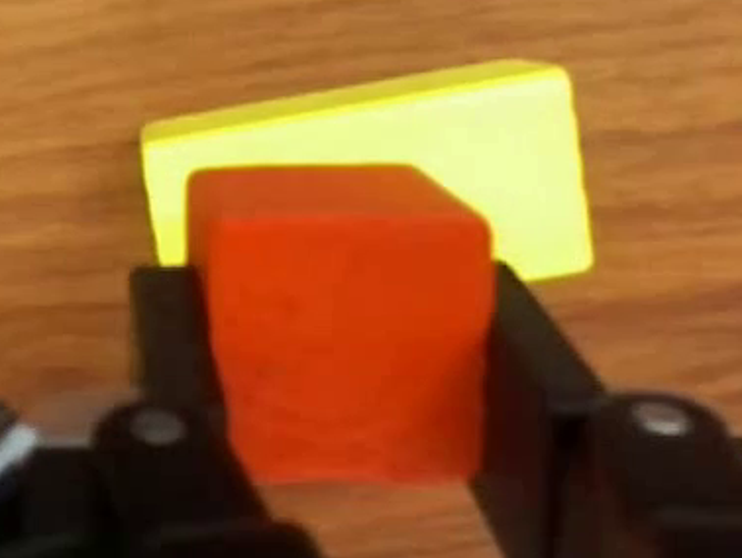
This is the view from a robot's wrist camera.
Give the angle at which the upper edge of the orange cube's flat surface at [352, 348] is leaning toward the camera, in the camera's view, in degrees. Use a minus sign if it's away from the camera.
18

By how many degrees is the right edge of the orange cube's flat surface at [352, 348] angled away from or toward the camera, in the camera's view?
7° away.

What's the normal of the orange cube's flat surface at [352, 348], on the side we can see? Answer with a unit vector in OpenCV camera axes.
x=0.13, y=0.27, z=-0.95

